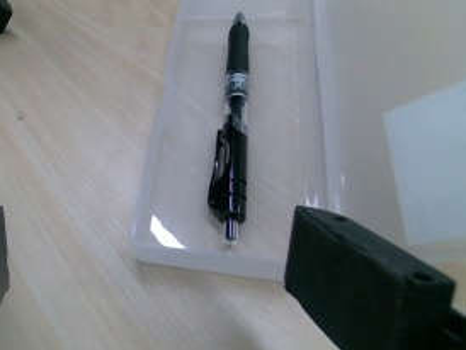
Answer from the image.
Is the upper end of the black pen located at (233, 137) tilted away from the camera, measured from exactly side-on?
Yes
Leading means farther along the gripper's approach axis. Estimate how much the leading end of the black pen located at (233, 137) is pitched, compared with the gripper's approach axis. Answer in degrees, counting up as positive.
44
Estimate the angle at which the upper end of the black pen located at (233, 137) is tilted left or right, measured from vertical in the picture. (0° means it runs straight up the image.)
Right by 4 deg
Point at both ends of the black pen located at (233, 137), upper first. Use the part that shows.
(241, 12) and (225, 250)
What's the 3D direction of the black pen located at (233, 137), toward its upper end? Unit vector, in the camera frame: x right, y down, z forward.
x=0.04, y=-0.82, z=0.57
